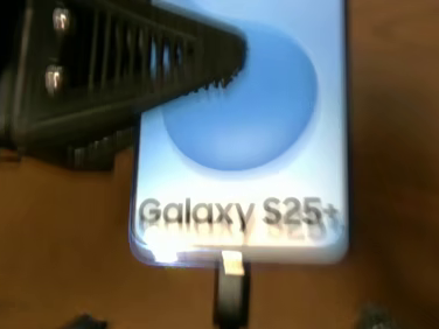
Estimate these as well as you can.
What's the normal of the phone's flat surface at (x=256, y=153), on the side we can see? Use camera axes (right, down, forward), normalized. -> (-0.25, -0.26, -0.93)
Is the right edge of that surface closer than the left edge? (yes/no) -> Yes.
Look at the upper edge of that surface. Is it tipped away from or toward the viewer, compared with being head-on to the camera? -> Away from the viewer.
